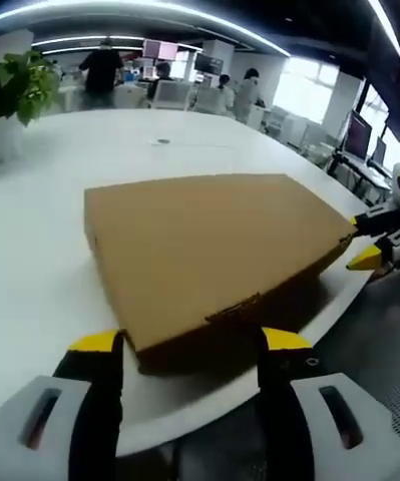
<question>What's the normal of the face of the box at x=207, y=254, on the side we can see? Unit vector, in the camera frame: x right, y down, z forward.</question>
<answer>[0.19, -0.71, -0.68]</answer>
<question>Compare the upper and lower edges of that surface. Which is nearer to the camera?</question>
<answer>lower</answer>
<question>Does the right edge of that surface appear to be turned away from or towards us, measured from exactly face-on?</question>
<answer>away</answer>
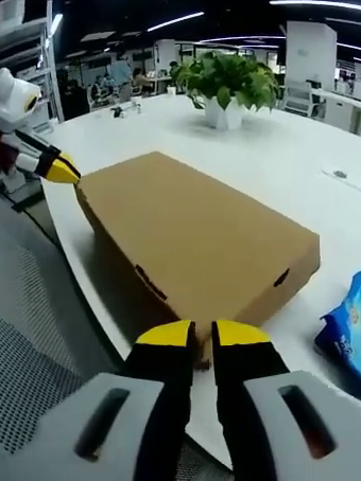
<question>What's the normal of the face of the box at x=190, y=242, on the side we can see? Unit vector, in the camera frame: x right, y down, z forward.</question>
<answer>[-0.10, -0.72, -0.69]</answer>
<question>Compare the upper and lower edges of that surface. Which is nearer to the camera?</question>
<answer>lower</answer>
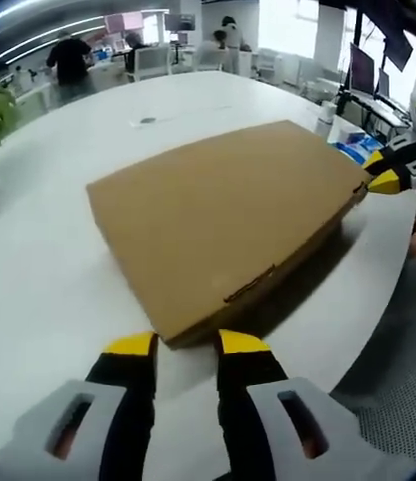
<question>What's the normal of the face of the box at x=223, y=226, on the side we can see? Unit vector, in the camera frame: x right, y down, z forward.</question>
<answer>[0.06, -0.55, -0.83]</answer>
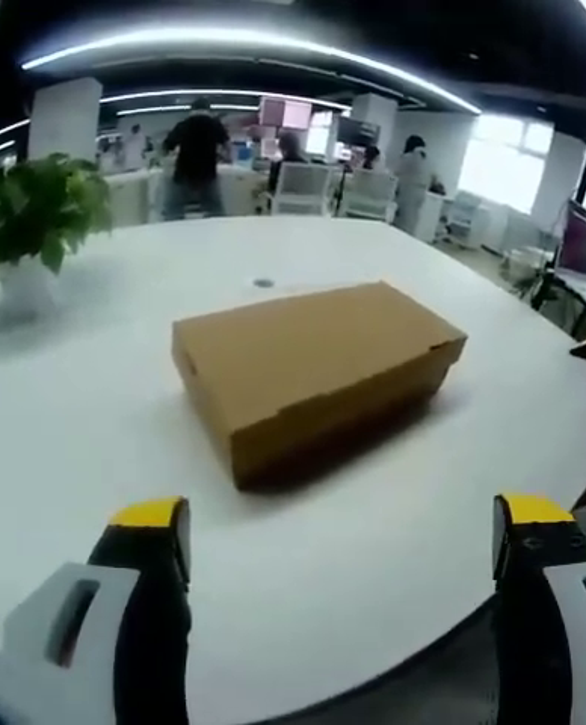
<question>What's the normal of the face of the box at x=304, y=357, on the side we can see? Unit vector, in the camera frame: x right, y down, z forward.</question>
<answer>[0.08, -0.78, -0.62]</answer>
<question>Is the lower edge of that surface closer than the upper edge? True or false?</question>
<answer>true</answer>
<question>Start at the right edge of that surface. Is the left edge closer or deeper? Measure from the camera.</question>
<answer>closer</answer>
